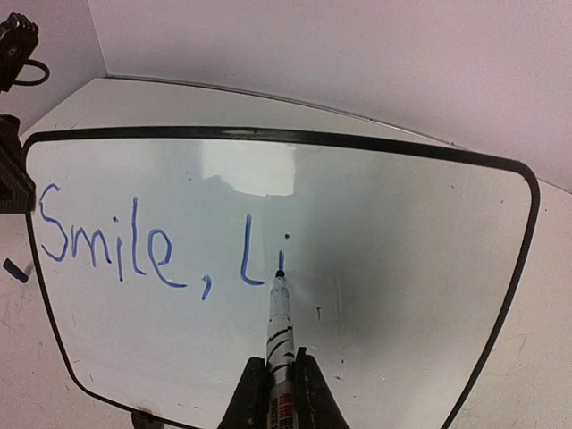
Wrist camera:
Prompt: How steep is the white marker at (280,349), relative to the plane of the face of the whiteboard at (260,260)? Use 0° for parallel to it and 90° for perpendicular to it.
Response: 82 degrees.

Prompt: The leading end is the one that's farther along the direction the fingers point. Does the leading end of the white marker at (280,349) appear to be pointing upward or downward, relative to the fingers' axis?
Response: Down.

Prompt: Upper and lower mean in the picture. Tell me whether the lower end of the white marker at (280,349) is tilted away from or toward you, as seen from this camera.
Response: Toward.

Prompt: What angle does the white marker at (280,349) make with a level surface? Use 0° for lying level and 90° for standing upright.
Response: 38 degrees.

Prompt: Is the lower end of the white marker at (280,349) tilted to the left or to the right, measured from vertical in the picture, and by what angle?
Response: Right by 1 degree.

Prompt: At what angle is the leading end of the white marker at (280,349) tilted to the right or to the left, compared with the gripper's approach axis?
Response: 0 degrees.

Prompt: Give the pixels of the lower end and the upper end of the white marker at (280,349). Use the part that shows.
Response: (281,428) and (280,270)

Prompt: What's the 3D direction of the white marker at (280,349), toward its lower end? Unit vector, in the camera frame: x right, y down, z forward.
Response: (0.02, 0.20, -0.98)

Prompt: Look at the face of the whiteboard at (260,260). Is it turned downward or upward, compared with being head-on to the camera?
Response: Down.

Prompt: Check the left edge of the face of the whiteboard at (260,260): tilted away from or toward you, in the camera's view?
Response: Away.

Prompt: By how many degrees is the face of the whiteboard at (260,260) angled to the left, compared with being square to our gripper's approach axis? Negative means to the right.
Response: 8

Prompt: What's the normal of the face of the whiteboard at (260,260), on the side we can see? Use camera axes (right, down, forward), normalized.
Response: (-0.11, 0.26, -0.96)

